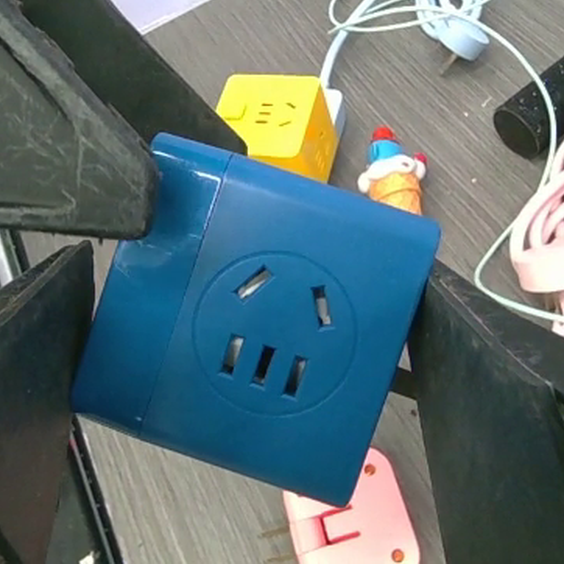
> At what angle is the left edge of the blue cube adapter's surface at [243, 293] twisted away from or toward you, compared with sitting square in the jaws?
2 degrees away.
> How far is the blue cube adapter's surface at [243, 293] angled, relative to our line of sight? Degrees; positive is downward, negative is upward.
7
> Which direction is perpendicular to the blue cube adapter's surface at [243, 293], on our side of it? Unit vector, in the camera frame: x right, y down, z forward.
x=0.00, y=0.11, z=-0.99
